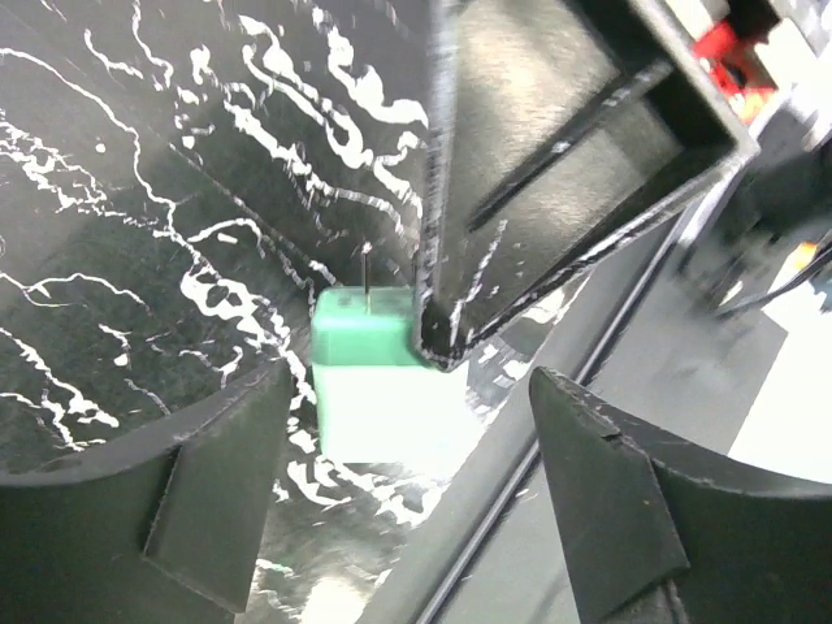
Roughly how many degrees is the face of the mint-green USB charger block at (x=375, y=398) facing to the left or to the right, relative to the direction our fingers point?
1 deg right

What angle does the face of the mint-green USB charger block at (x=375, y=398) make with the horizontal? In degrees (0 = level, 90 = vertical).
37 deg

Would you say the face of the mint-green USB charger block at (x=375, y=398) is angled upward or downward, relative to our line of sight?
down

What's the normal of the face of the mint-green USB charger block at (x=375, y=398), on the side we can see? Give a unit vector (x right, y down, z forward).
(0.01, 0.44, -0.90)

